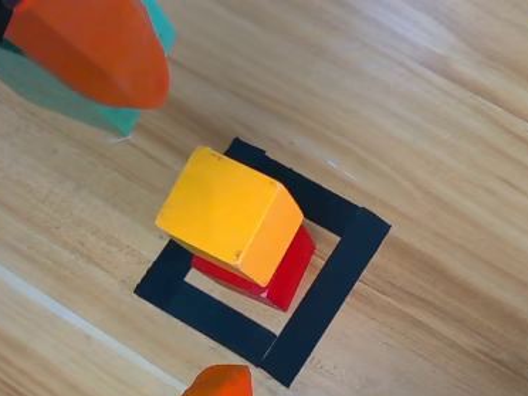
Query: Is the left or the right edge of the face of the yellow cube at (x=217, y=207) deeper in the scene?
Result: Left.
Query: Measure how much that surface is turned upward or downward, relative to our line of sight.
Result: 22 degrees up.
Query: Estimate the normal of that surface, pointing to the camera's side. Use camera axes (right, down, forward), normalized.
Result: (-0.28, -0.37, -0.89)
